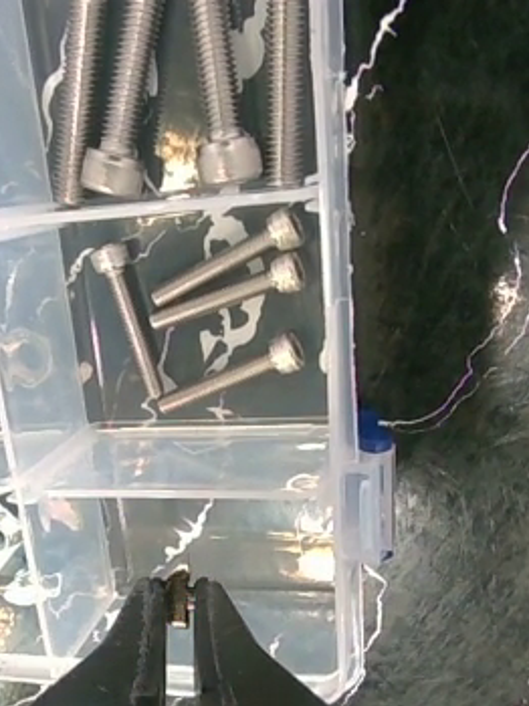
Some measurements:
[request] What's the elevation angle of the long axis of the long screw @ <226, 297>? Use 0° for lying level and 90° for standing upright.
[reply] 3 degrees
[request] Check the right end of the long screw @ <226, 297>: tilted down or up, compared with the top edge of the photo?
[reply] up
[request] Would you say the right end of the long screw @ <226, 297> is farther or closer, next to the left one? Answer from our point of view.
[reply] closer
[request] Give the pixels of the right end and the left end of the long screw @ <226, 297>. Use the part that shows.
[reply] <302, 269> and <152, 324>
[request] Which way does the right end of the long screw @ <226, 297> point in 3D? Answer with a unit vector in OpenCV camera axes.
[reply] [0.91, -0.29, -0.30]
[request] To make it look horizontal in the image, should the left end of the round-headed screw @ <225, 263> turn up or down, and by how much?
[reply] turn it up by 28 degrees
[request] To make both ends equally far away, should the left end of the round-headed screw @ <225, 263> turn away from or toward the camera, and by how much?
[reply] turn it toward the camera by 17 degrees
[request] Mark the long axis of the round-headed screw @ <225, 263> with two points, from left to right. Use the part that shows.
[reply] <152, 301> and <300, 223>
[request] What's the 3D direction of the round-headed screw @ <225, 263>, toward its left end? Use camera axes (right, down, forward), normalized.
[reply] [-0.87, 0.39, 0.29]
